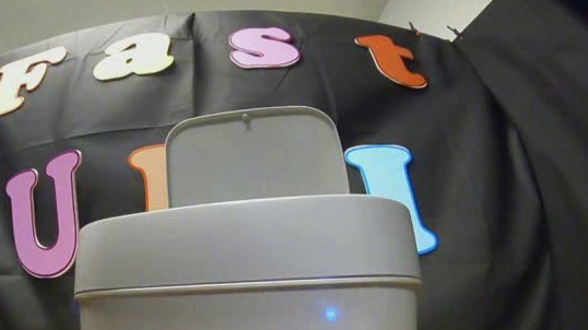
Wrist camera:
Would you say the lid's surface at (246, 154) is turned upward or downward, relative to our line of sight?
up
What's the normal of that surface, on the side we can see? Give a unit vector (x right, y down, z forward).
(-0.05, -0.30, -0.95)
